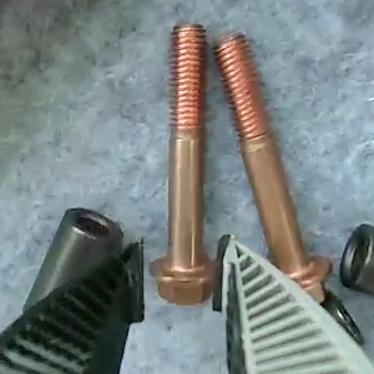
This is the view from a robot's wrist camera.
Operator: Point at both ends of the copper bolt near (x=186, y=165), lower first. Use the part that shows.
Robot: (x=184, y=304) and (x=188, y=24)
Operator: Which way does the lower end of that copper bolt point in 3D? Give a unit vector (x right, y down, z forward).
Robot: [-0.01, 0.99, 0.14]
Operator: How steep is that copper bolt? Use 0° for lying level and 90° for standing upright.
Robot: 4°
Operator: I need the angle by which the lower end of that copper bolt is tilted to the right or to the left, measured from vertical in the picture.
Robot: To the left by 1°
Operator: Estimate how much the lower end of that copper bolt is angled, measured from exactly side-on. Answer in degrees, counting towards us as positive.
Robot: -6
